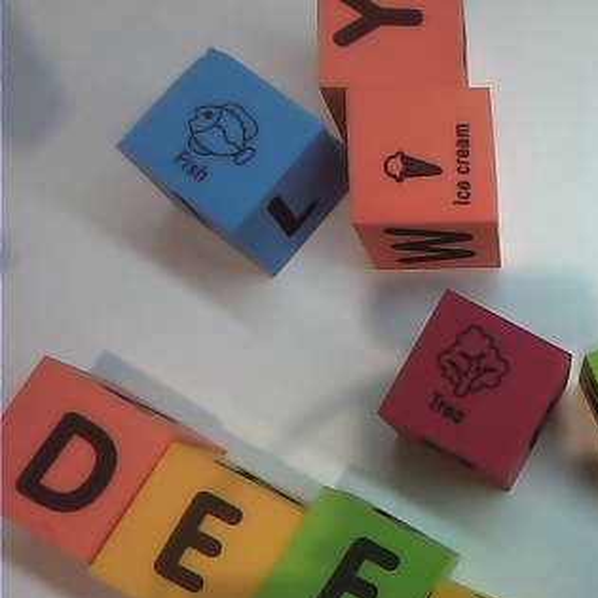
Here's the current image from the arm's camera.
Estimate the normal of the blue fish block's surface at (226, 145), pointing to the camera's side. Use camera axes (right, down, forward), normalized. (-0.24, -0.28, -0.93)
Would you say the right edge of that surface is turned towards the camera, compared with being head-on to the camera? Yes
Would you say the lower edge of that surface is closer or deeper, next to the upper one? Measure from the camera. Closer
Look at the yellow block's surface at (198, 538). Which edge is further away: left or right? Left
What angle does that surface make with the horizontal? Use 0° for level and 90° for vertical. 0°
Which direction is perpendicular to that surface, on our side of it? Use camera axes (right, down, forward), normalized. (-0.23, -0.27, -0.93)
